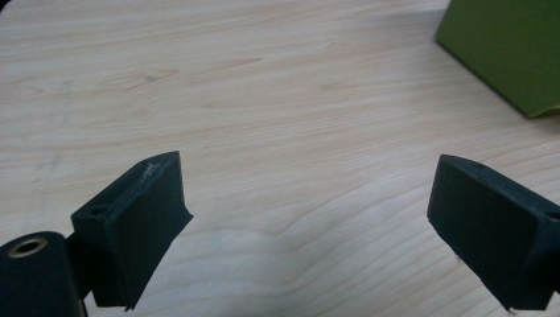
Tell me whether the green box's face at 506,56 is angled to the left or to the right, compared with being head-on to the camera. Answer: to the left
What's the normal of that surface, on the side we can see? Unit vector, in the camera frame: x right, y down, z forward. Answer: x=-0.96, y=0.19, z=-0.20
